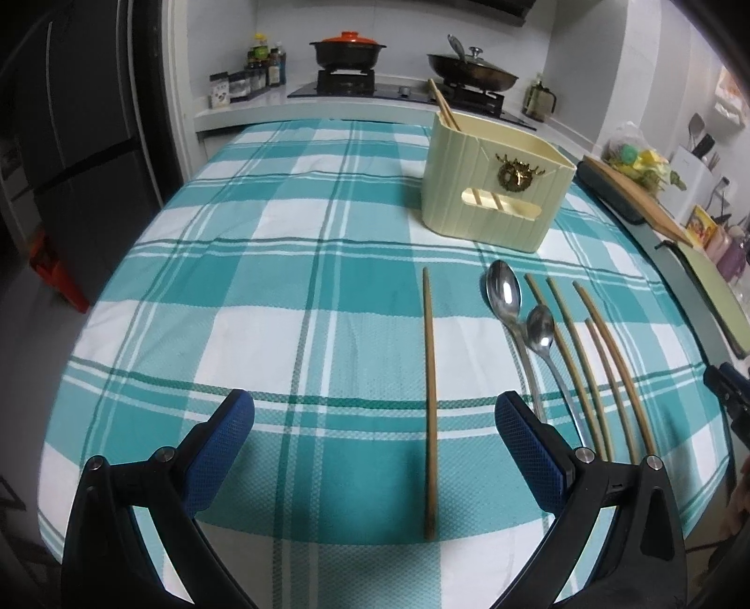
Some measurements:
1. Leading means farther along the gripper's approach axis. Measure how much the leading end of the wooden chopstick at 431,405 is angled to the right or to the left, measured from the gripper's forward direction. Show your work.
Ends: upper 424,267; lower 429,540
Axis, lower to upper (right, down, forward): (0.07, -0.75, 0.66)
Fingers: (-0.02, -0.25, 0.97)
Result: to the right by 6 degrees
